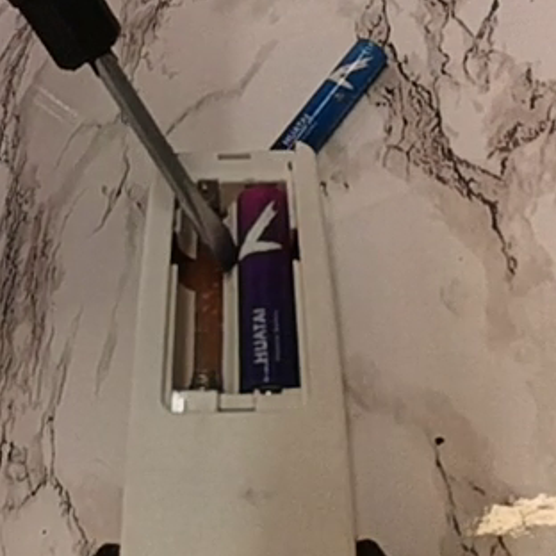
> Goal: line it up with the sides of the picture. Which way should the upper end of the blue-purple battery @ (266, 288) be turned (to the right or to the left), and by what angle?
Turn it to the right by 2°
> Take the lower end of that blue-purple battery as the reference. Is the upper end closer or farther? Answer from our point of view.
Farther
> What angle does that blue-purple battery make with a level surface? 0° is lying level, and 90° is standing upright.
2°
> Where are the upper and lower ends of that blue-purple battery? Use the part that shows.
(261, 184) and (270, 392)
